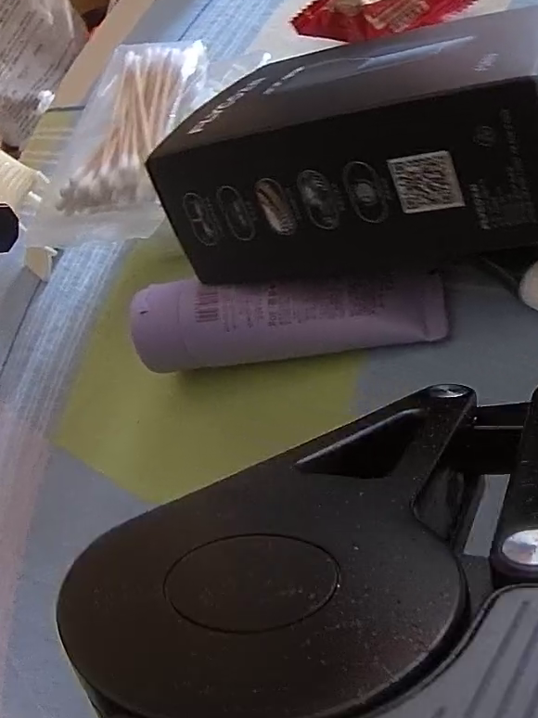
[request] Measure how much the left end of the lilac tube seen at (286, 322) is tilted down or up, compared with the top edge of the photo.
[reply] 6° down
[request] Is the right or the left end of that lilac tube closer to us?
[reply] right
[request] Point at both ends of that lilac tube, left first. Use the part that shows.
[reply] (131, 336) and (445, 304)
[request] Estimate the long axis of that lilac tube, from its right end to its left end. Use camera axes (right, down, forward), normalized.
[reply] x=-0.91, y=0.10, z=0.41
